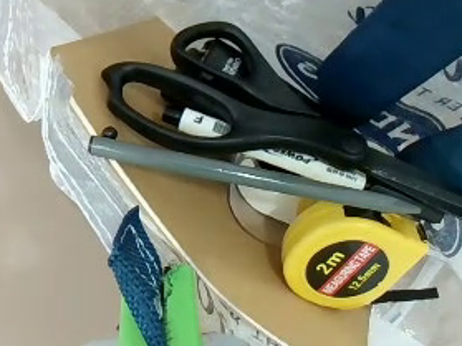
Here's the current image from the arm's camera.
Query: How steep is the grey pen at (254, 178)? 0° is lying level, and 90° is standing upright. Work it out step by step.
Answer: Ends: right (421, 210); left (88, 145)
Axis, left to right (right, down, forward): (0.97, 0.19, 0.18)
Up: (0.20, -0.04, -0.98)
Result: 1°
